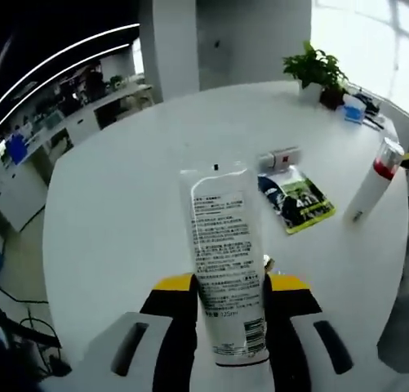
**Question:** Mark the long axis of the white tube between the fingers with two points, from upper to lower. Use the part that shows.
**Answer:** x=217, y=160 and x=239, y=366

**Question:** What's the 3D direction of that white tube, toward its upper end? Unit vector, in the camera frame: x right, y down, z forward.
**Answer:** [-0.09, -0.99, 0.10]

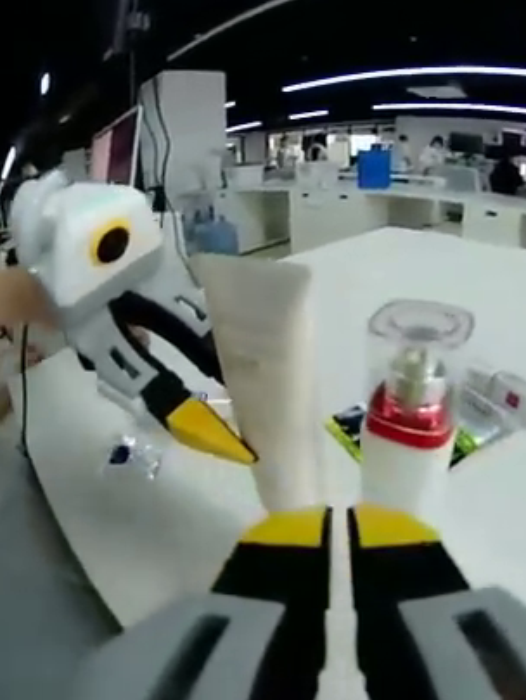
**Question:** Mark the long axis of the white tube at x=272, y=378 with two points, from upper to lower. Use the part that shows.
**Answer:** x=251, y=246 and x=298, y=508

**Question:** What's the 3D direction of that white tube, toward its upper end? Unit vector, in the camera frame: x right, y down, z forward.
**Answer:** [-0.15, -0.90, -0.41]

